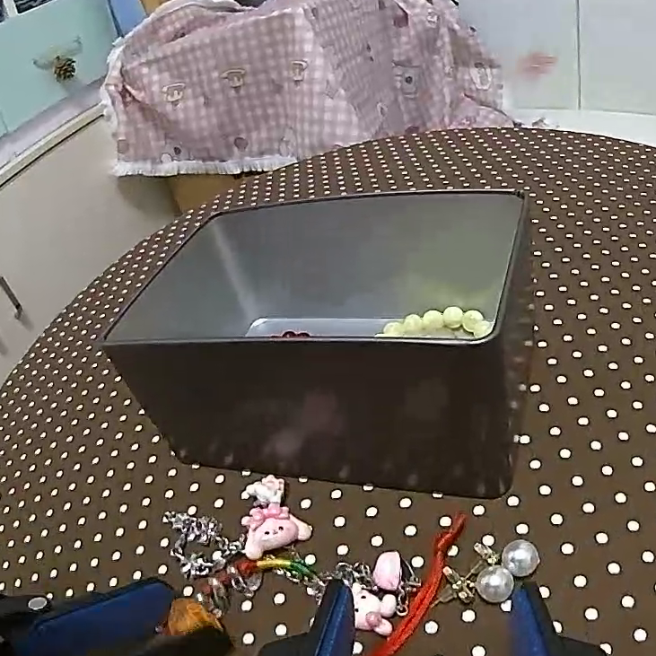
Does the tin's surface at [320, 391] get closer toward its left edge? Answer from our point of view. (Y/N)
N
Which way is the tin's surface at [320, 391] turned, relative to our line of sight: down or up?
Down.
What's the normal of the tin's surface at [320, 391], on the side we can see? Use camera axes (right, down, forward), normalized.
(-0.34, 0.63, -0.70)
